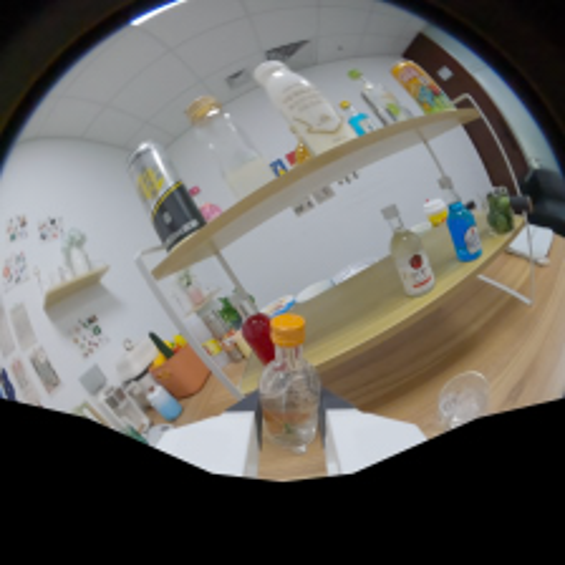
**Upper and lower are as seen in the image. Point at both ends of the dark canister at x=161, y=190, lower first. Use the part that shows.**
x=188, y=236 and x=139, y=146

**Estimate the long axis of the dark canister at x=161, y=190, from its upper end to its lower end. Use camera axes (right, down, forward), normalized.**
[0.53, 0.82, 0.20]

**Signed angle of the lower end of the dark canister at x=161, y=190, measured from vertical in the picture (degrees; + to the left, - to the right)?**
-29

